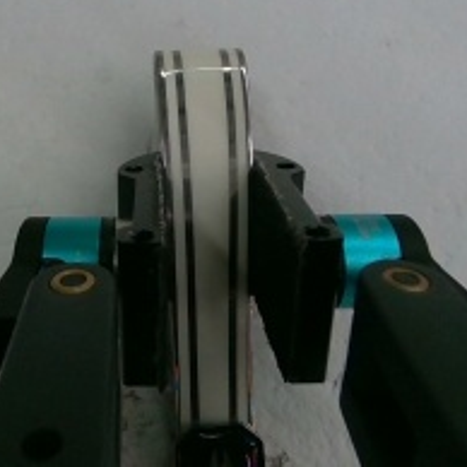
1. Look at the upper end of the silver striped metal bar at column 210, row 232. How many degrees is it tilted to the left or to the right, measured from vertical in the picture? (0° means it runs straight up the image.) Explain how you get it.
Ends: upper column 205, row 49; lower column 216, row 427
Result: to the left by 2 deg
